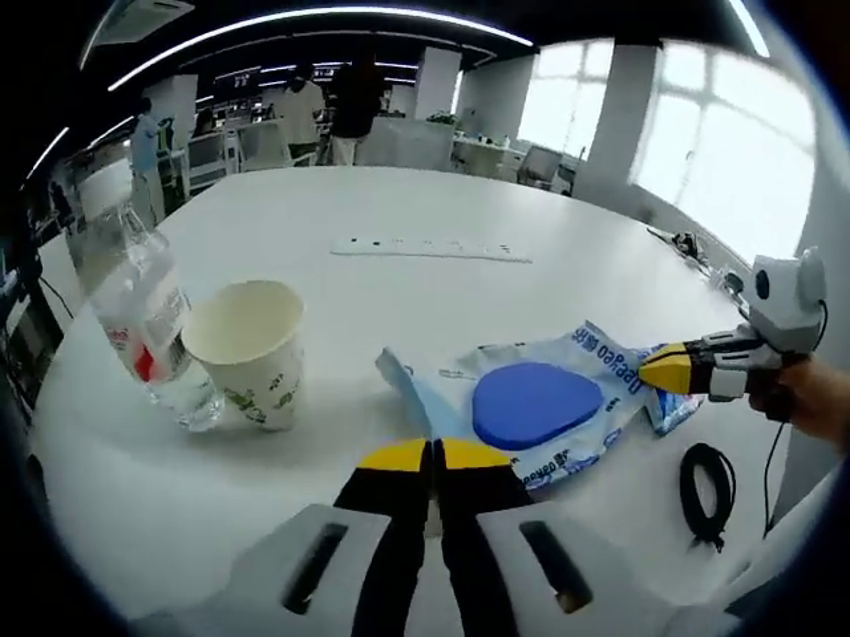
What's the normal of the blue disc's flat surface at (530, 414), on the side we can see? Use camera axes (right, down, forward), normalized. x=0.10, y=-0.82, z=-0.57
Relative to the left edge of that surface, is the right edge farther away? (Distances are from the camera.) yep
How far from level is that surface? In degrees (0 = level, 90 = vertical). 6 deg
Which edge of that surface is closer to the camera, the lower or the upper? lower
